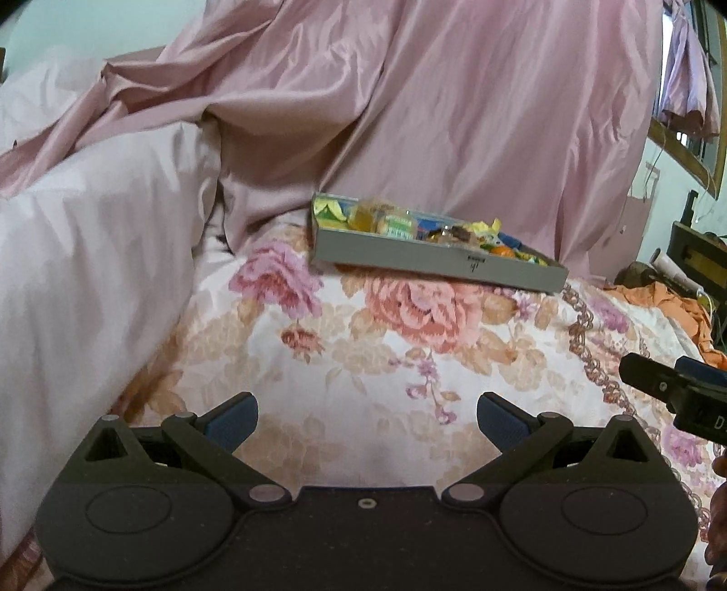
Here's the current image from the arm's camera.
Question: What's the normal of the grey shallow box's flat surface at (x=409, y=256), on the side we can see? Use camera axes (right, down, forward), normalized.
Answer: x=0.13, y=0.55, z=-0.82

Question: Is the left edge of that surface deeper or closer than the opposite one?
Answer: Closer

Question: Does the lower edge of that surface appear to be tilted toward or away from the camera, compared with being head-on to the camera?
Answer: Away

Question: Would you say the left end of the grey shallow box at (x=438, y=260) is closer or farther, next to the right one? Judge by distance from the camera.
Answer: Closer

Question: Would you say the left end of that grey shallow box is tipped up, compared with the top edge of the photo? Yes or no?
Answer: Yes

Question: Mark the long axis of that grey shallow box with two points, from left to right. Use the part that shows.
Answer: (x=307, y=243) and (x=566, y=284)

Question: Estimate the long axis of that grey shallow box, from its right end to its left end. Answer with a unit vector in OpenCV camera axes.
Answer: x=-0.97, y=-0.09, z=-0.23

